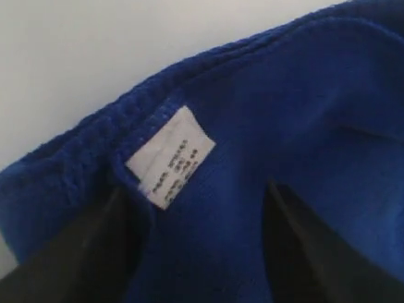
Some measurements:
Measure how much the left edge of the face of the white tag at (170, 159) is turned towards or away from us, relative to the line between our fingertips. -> 41 degrees towards.
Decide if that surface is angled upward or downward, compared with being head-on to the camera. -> Down.
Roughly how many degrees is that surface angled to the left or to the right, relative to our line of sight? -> 39 degrees right.
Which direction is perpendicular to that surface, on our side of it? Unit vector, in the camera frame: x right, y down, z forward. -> [0.67, 0.18, -0.72]
